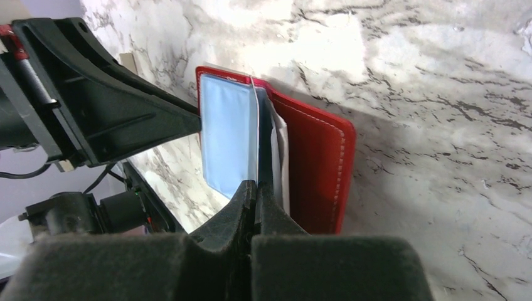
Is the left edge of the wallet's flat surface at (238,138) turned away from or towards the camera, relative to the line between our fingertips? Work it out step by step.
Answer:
Normal (right, down, forward): [-0.70, 0.25, -0.67]
Line between the fingertips: [1.00, -0.01, -0.01]
Result: Away from the camera.
